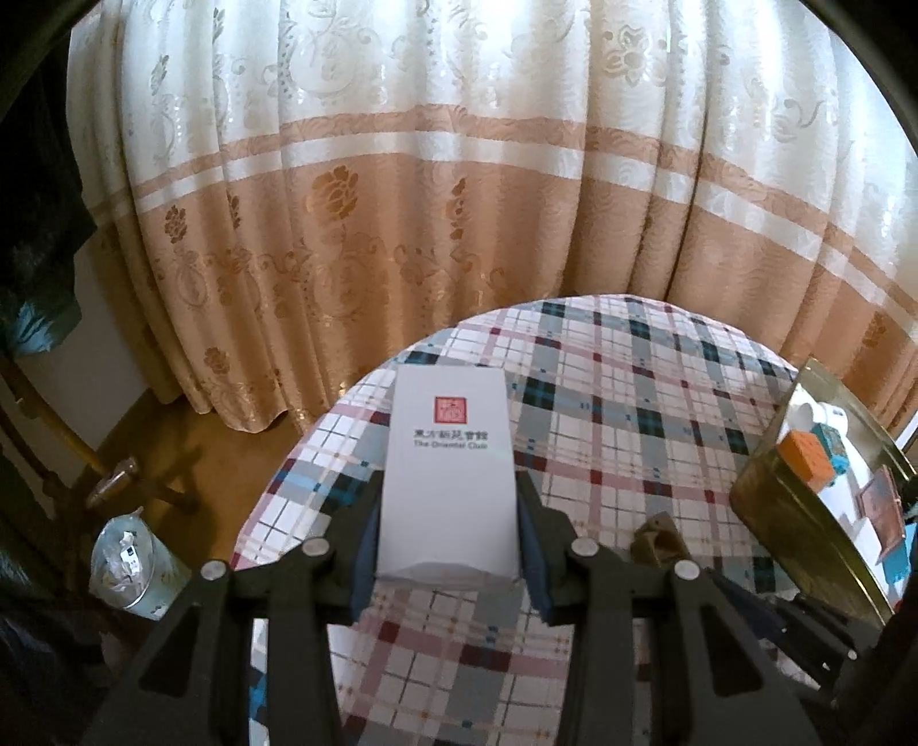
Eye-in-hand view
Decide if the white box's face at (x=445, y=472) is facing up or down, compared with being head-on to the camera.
up
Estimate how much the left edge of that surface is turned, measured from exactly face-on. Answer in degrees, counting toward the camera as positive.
5
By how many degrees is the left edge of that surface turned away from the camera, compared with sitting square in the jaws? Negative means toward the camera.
-4
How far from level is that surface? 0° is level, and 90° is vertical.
7 deg
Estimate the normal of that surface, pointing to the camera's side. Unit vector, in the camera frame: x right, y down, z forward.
[0.11, -0.63, -0.77]
